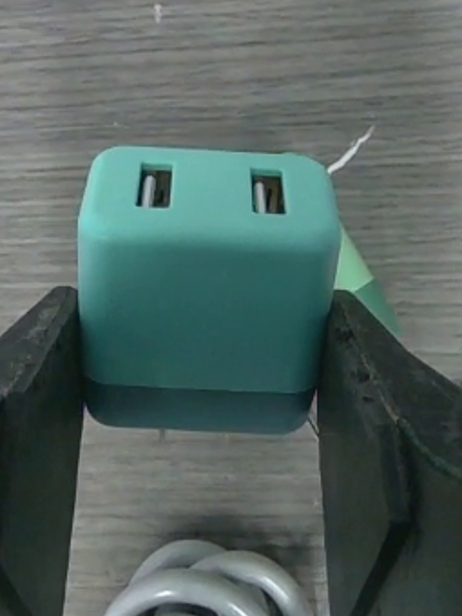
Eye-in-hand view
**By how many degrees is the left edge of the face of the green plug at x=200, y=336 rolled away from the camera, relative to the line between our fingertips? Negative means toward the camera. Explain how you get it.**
Normal (right, down, forward): (0.01, 0.62, -0.78)
Line between the fingertips: (1.00, 0.00, 0.03)
Result: 1

